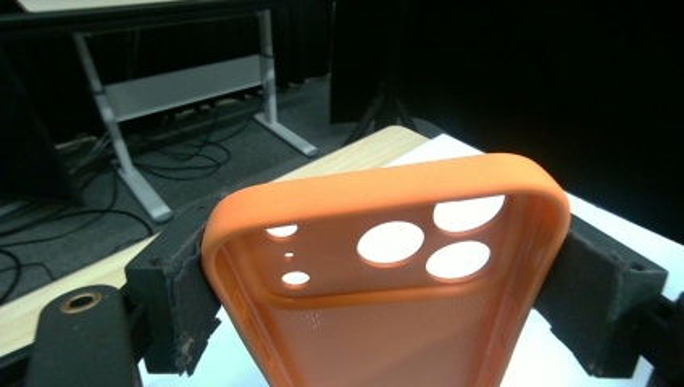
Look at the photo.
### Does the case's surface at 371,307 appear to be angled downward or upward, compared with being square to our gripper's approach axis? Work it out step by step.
Normal (right, down, forward): x=0.03, y=0.51, z=-0.86
Fingers: x=0.00, y=-0.30, z=0.95
Result: Down.

